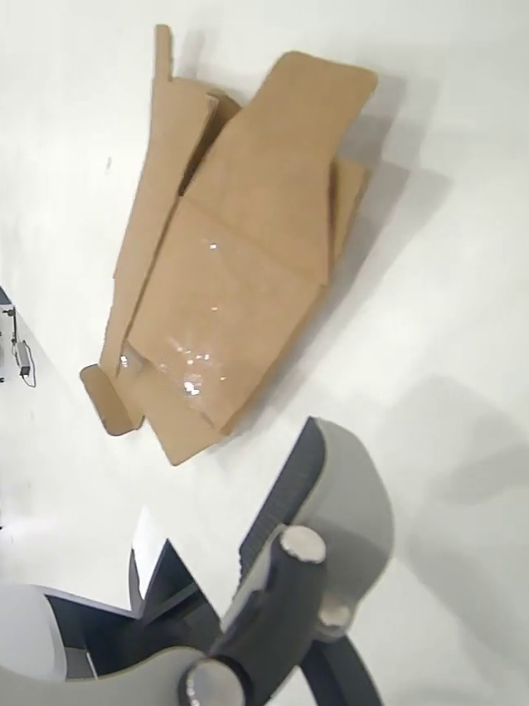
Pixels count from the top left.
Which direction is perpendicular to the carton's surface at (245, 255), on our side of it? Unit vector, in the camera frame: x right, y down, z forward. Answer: x=-0.59, y=0.16, z=-0.79
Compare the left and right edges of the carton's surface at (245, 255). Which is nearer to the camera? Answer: The right edge.
